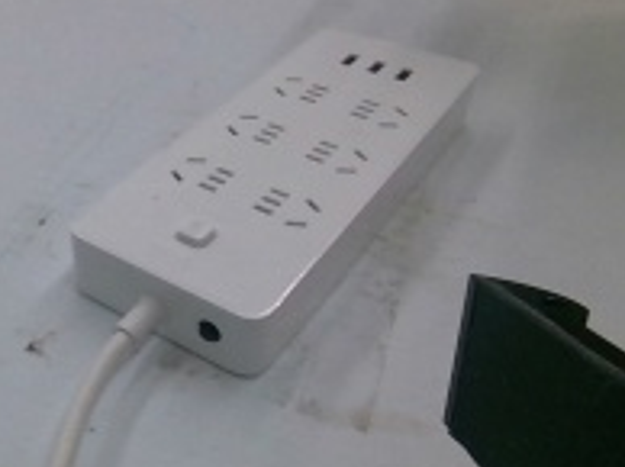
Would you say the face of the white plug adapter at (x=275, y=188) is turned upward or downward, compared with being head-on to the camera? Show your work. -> Normal (right, down, forward): [0.13, -0.77, -0.62]
Result: upward
